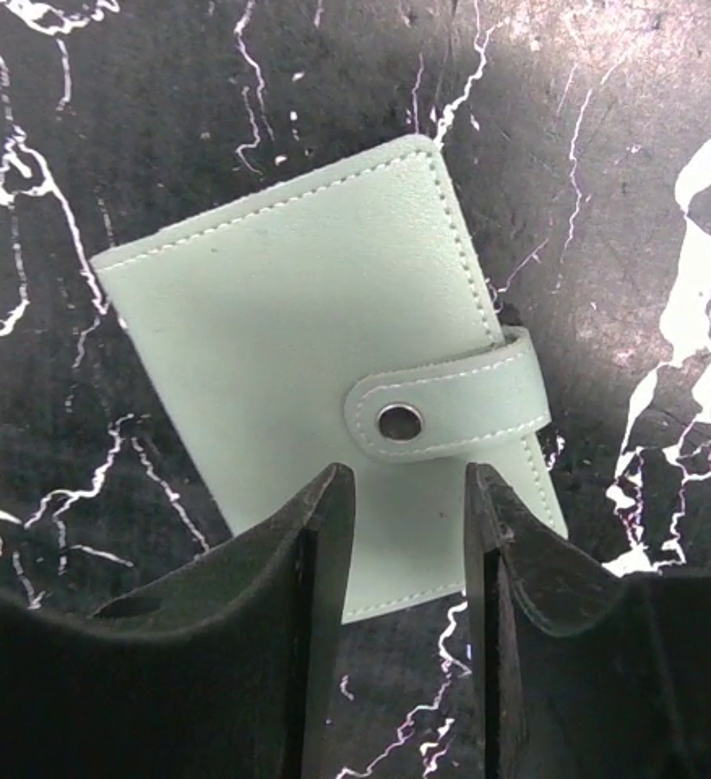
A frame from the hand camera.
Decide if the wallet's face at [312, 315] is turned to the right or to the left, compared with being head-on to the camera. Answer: left
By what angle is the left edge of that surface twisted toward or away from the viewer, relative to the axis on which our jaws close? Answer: 6° away
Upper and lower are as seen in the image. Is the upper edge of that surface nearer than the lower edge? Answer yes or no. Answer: yes
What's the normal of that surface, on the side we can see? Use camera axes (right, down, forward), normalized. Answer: x=-0.19, y=0.37, z=-0.91
